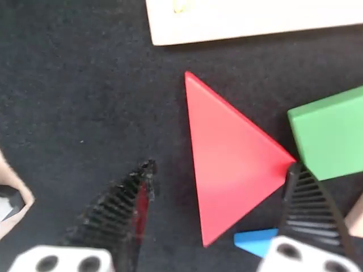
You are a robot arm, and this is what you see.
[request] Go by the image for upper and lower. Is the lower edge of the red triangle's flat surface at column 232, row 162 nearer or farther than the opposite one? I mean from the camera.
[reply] farther
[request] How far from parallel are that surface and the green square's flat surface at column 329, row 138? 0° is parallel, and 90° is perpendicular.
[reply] 3 degrees
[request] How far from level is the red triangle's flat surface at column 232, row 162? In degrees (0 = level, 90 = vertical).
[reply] 2 degrees
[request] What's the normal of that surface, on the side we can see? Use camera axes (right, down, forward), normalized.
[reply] [-0.16, 0.44, -0.88]
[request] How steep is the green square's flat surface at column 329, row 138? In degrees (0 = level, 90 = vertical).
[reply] 3 degrees
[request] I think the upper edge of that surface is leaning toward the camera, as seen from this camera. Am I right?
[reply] yes
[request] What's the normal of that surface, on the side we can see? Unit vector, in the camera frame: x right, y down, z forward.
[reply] [-0.19, 0.42, -0.89]
